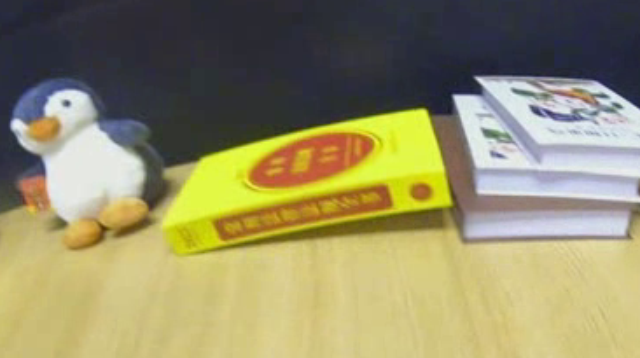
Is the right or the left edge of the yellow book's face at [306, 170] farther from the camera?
left

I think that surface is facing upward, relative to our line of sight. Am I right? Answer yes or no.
yes

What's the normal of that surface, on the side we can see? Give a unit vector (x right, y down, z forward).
[-0.30, -0.86, -0.42]

